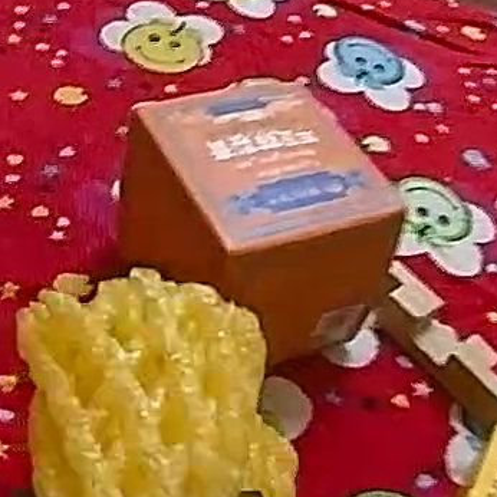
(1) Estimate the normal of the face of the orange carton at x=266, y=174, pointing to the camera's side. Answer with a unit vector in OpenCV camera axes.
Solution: x=0.20, y=-0.68, z=-0.71
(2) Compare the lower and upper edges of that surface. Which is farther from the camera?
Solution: upper
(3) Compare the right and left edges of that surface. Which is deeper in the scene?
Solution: right
